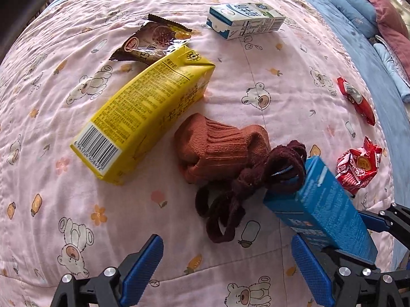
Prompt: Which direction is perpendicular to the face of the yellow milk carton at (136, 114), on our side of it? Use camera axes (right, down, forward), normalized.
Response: x=0.22, y=-0.24, z=-0.94

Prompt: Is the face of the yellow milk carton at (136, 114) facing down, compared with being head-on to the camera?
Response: Nope.

